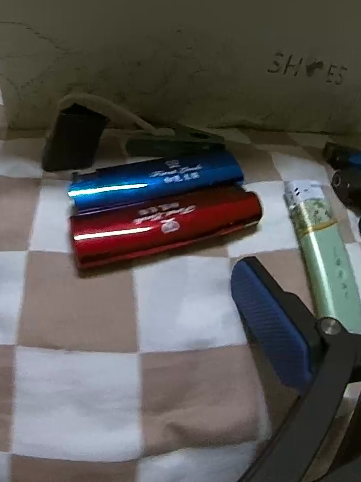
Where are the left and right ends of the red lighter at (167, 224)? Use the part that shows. (73, 246) and (259, 198)
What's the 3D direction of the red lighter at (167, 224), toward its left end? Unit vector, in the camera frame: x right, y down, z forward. [-0.89, 0.25, -0.38]
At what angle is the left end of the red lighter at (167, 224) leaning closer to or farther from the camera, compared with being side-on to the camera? closer to the camera by 23 deg
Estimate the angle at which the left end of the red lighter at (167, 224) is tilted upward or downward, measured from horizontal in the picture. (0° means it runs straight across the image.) downward by 15 deg
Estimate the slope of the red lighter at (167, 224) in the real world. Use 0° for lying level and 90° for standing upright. 0 deg
